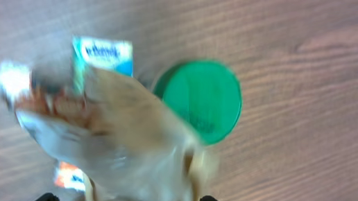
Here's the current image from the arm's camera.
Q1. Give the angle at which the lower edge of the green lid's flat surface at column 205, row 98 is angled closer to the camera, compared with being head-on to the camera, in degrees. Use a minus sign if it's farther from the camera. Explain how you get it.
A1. Normal (right, down, forward): [0.35, 0.10, -0.93]
Result: -6

